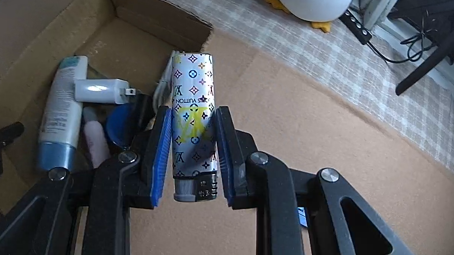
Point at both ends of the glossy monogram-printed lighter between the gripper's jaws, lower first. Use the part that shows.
column 195, row 202 and column 192, row 52
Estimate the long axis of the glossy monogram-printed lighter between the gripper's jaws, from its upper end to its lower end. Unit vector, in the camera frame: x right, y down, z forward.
[0.06, 0.99, -0.09]
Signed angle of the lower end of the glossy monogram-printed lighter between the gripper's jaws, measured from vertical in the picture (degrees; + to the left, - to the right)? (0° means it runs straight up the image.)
-1
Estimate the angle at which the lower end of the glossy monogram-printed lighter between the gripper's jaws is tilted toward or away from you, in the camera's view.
6° toward me
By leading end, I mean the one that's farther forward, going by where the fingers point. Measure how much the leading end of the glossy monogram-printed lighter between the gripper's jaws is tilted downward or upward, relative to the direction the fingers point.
52° upward
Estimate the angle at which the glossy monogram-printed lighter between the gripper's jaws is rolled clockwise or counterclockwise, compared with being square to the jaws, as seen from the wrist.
2° counterclockwise
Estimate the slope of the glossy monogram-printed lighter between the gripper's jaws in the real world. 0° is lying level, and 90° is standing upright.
11°
